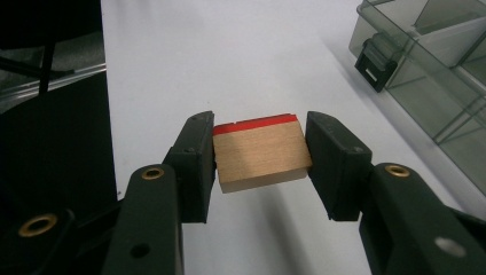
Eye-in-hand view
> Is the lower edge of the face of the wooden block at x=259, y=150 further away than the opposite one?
No.
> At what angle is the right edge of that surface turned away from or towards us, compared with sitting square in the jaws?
1 deg away.
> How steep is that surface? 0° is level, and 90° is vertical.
8 deg.
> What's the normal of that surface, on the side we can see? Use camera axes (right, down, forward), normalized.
(0.03, -0.42, -0.91)
